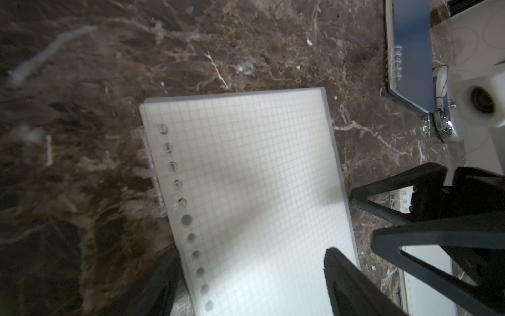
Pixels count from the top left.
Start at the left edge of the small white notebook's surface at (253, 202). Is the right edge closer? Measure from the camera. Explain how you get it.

Normal (right, down, forward): [0.50, -0.07, -0.86]
Result: No

